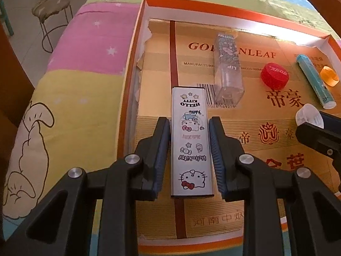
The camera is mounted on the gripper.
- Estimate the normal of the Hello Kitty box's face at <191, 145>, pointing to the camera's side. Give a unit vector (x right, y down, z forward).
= (0.03, -0.39, -0.92)
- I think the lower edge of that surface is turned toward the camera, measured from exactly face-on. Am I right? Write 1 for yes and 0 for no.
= 1
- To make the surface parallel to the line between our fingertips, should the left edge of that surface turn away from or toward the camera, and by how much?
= Turn it 6 degrees away from the camera.
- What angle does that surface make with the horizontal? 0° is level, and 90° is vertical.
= 5 degrees.
